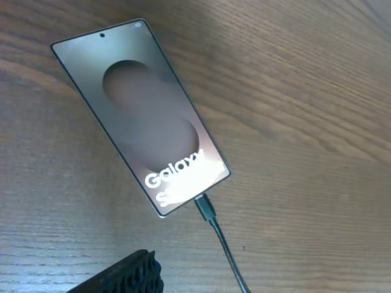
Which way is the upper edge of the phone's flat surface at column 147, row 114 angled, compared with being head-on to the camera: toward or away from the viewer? Away from the viewer
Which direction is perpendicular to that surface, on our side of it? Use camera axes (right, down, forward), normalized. x=0.23, y=-0.10, z=-0.97
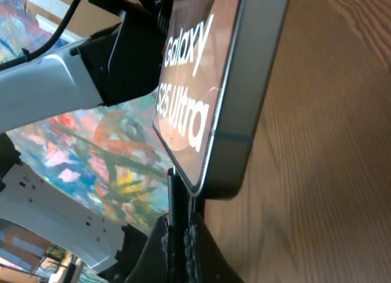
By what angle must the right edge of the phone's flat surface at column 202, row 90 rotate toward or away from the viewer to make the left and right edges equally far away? Turn it 71° away from the viewer
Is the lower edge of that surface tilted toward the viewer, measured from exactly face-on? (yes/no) Yes
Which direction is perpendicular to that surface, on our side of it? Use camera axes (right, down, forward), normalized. x=-0.94, y=-0.13, z=-0.32
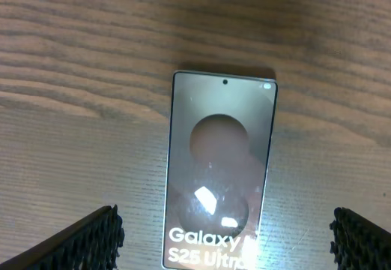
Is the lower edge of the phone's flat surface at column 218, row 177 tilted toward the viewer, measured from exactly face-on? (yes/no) No
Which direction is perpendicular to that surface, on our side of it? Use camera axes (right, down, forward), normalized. x=-0.15, y=0.15, z=-0.98
